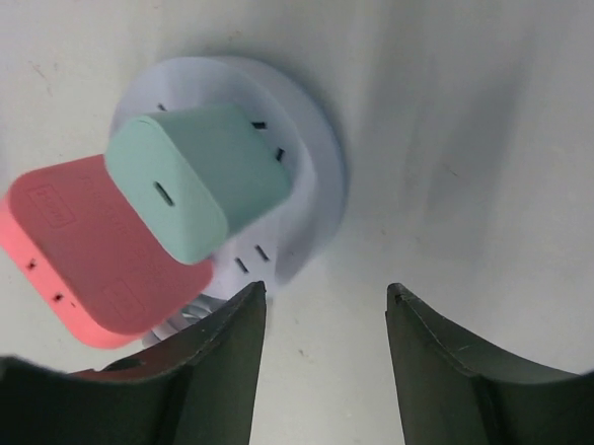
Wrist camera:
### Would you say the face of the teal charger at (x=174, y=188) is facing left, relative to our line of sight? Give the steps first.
Normal (right, down, forward): (-0.40, 0.33, -0.85)
Result: yes

